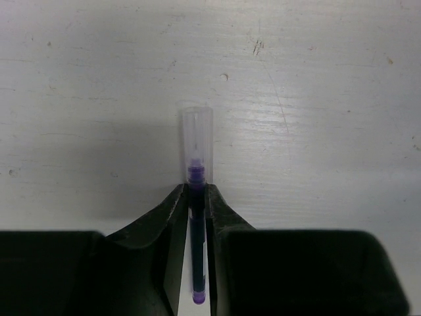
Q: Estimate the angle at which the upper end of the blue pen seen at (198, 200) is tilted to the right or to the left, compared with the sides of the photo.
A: 0°.
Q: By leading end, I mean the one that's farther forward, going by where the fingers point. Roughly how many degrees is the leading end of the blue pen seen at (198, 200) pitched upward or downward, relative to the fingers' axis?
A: Up by 62°.
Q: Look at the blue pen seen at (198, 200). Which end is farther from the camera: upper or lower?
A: Lower.
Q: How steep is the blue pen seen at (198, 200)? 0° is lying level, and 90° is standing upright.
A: 3°.
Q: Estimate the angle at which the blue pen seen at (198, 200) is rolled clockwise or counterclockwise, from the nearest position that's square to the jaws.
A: CW by 1°.
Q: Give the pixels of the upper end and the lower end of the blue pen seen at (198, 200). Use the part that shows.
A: (198, 106) and (198, 303)
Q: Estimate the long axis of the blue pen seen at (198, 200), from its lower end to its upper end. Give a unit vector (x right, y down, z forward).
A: (0.02, -0.93, -0.38)
